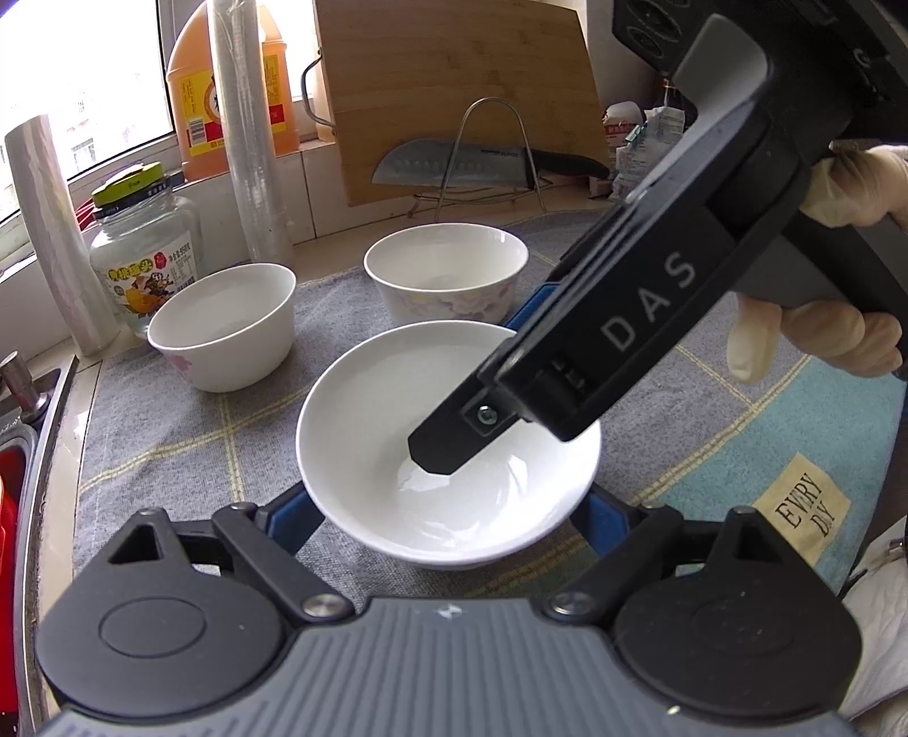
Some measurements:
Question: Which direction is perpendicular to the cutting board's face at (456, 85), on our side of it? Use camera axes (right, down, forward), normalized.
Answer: x=0.45, y=0.26, z=-0.85

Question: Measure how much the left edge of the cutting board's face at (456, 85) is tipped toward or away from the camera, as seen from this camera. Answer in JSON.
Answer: {"direction": "toward", "degrees": 29}

